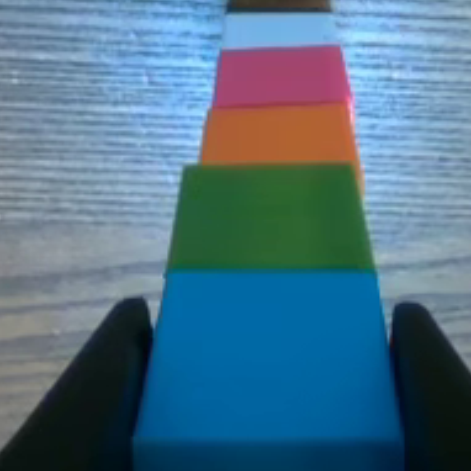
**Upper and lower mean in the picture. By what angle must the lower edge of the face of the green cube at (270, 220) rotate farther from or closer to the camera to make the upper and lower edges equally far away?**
turn it 55° farther from the camera

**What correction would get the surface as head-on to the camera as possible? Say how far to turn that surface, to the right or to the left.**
turn it 2° right

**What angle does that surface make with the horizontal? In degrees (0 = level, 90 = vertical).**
89°

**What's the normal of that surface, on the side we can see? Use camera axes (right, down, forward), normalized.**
(-0.04, -0.81, -0.58)

